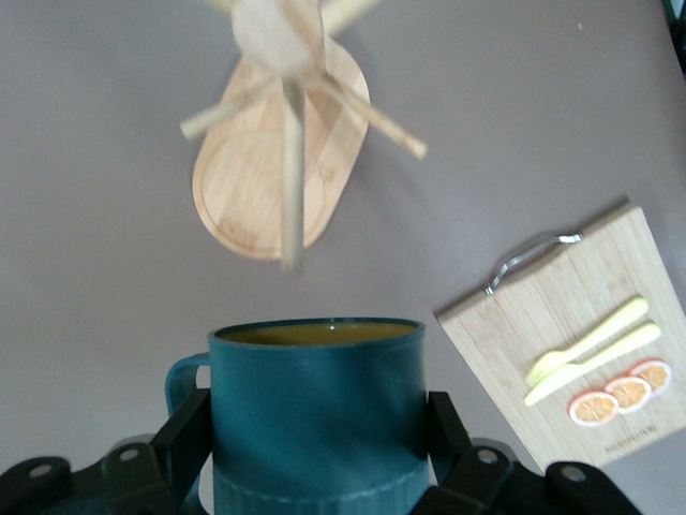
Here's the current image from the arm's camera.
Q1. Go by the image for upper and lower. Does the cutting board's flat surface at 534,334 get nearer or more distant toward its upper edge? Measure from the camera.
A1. nearer

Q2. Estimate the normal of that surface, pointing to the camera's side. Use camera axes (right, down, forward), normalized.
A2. [0.03, 0.36, -0.93]

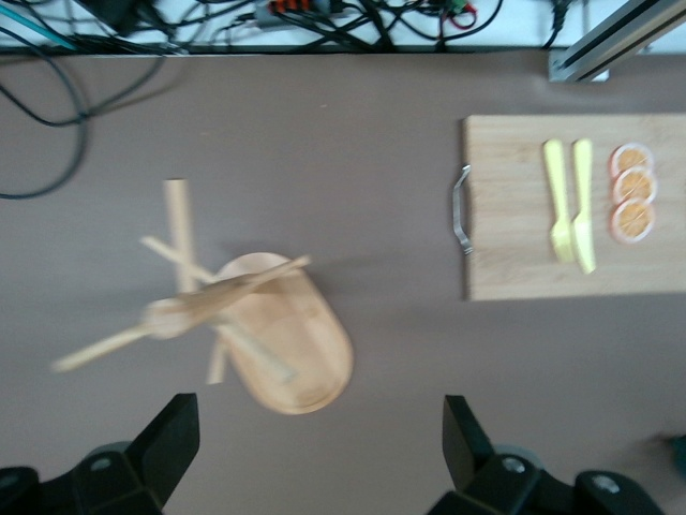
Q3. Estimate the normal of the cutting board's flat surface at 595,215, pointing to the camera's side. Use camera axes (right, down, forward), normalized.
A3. [0.05, 0.03, -1.00]

